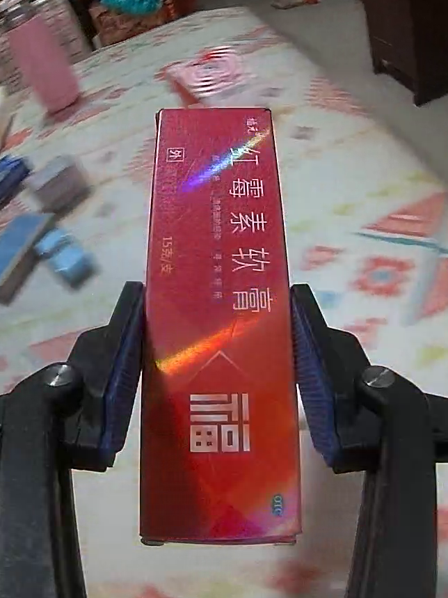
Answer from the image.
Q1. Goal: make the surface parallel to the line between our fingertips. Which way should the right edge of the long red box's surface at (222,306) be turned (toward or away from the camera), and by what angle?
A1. turn it 1 degree toward the camera

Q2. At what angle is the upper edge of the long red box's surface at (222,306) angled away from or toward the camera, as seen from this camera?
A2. 17 degrees away

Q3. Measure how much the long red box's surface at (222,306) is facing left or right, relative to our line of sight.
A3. 2 degrees right

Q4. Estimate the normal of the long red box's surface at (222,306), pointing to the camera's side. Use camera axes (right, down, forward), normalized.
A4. x=0.04, y=-0.30, z=-0.95

